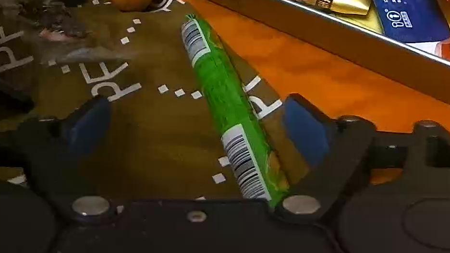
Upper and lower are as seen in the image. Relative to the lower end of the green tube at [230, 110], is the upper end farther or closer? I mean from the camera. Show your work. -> Ends: upper [189, 14]; lower [271, 205]
Axis, lower to upper (right, down, forward): [-0.31, -0.78, 0.55]
Result: Farther.
